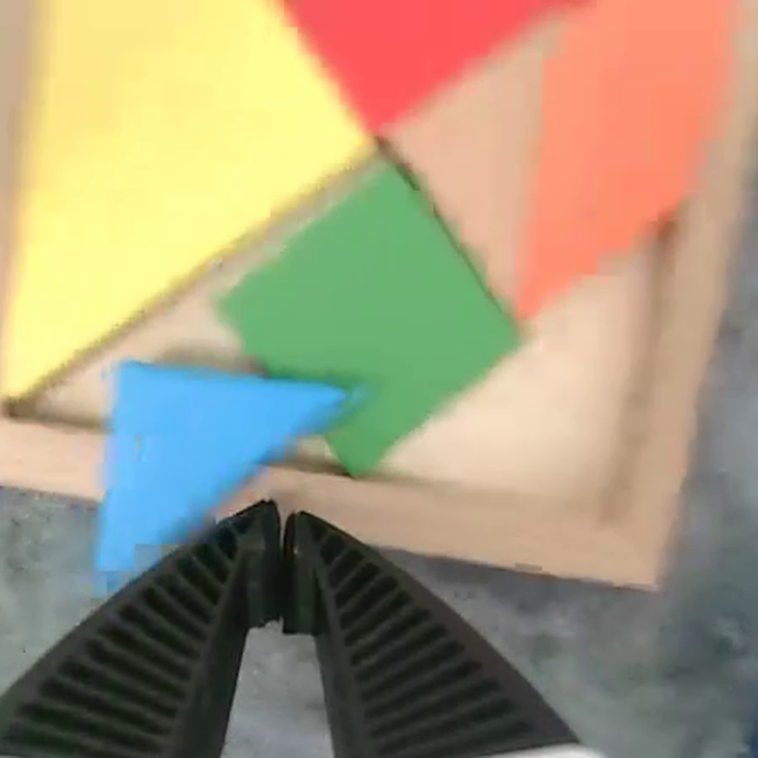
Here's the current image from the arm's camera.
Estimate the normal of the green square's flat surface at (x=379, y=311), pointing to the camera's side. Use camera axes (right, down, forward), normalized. x=0.14, y=0.10, z=-0.99
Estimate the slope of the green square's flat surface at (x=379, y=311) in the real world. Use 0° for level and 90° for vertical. 1 deg
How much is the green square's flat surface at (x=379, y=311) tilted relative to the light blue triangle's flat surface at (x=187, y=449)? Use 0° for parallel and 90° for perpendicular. 1 deg
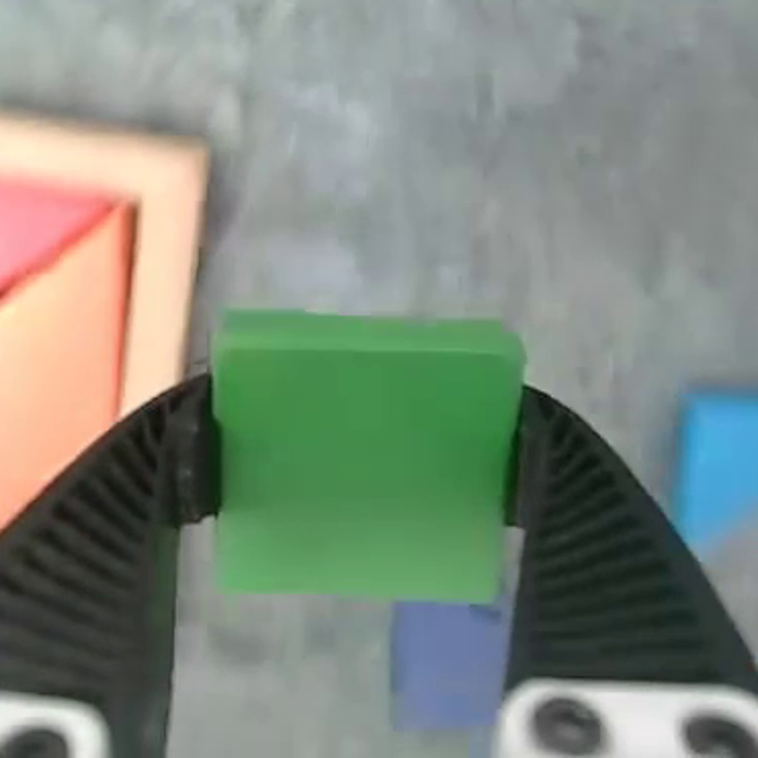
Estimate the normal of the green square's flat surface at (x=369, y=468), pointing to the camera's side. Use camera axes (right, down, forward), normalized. x=0.06, y=0.50, z=-0.87
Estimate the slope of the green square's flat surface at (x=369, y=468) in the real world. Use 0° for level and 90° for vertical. 2 deg
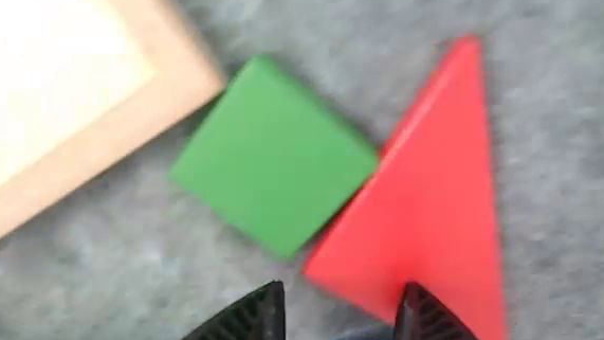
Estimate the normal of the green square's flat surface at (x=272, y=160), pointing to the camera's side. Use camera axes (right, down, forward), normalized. x=-0.12, y=0.35, z=-0.93
